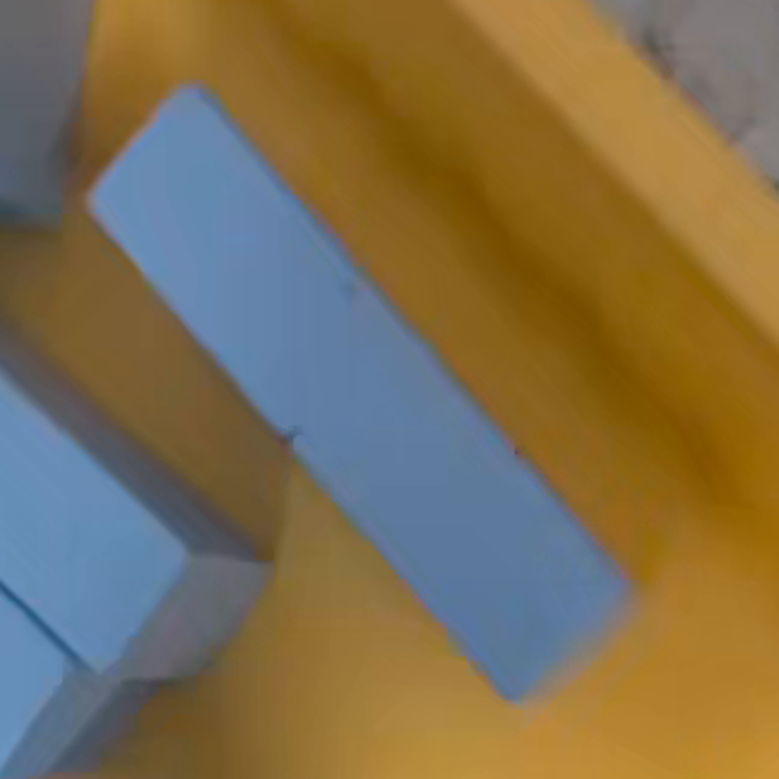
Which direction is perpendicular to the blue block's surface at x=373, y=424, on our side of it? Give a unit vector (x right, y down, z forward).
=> (-0.18, 0.01, -0.98)
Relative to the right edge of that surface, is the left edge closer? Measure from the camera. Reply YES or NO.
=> NO
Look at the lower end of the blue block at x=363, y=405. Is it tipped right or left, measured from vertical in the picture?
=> Right.
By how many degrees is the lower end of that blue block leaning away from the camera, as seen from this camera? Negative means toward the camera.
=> -7
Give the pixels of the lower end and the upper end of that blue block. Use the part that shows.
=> x=575, y=663 and x=137, y=132
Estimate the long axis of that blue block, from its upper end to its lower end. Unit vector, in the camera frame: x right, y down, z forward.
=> (0.67, 0.73, -0.11)
